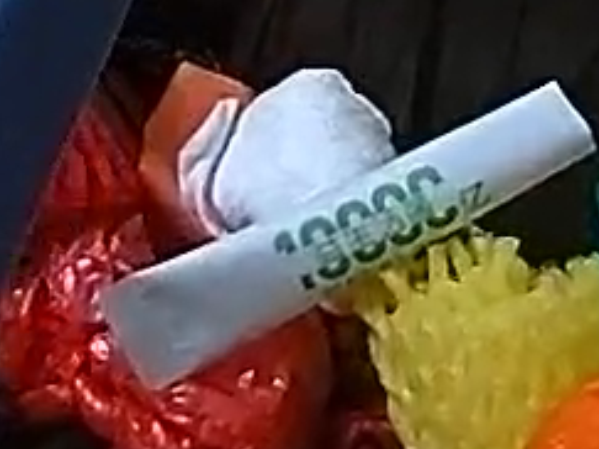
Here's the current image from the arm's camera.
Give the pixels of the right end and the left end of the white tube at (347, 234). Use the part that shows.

(578, 110) and (112, 345)

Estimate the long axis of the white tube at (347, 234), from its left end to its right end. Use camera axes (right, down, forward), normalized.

(0.88, -0.47, 0.02)

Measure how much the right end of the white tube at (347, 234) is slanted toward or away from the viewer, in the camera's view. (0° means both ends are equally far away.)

away by 2 deg

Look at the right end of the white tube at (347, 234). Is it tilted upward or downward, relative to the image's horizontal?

up

